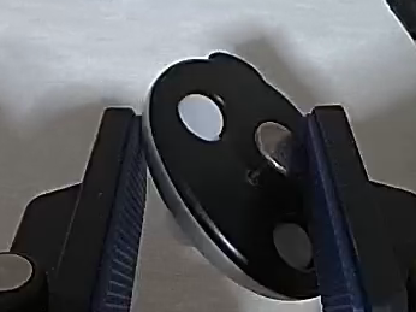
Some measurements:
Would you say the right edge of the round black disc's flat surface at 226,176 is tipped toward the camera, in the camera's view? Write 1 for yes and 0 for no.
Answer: 0
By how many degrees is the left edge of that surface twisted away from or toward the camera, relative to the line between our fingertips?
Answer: 23° toward the camera
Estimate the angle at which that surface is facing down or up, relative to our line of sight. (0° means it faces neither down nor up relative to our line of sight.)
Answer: 30° up
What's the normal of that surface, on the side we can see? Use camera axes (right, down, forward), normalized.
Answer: [0.40, -0.48, -0.78]
